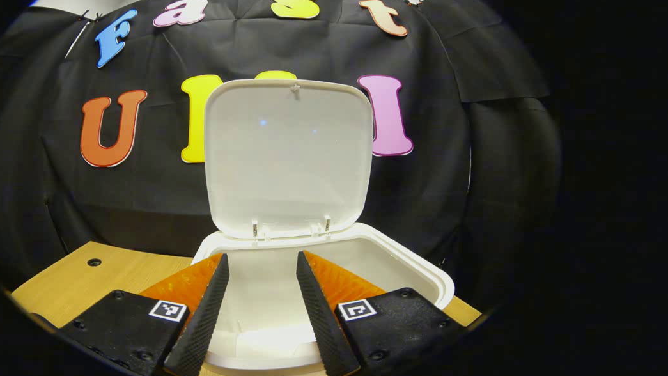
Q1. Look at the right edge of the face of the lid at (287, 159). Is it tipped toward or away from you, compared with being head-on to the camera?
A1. Away.

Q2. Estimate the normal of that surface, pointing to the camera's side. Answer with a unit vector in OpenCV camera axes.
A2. x=0.41, y=0.26, z=-0.88

